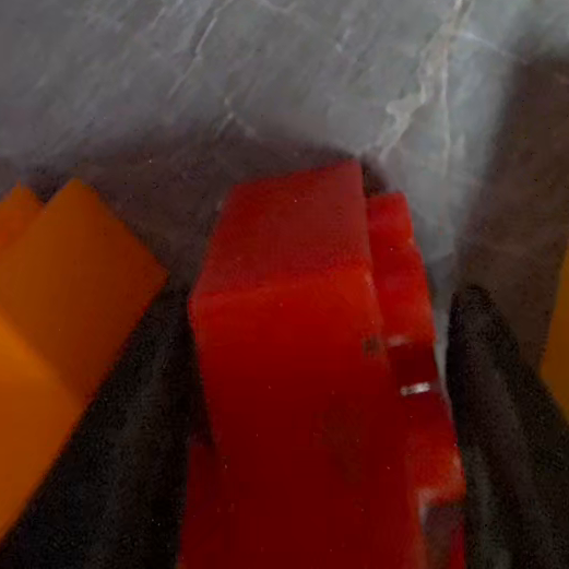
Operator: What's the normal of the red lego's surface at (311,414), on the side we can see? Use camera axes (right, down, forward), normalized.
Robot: (-0.06, 0.46, -0.88)
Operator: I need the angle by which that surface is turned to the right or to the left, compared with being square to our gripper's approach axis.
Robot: 2° left
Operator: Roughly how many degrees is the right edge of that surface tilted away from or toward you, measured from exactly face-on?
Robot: 2° toward
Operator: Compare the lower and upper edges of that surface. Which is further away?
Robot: Lower
